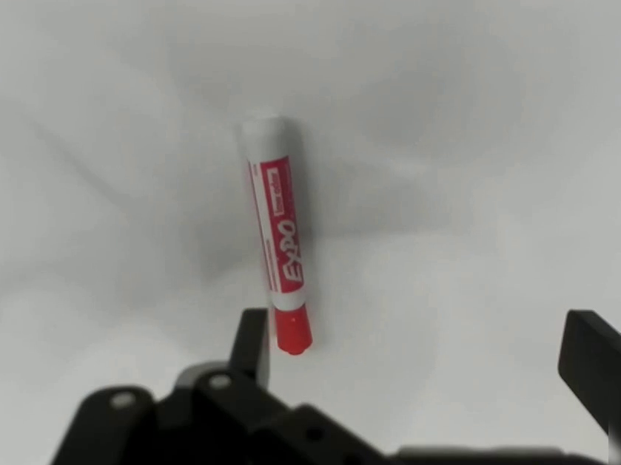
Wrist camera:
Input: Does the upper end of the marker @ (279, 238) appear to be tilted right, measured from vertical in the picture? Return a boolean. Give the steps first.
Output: Ends: upper (260, 118); lower (298, 354)
Result: false
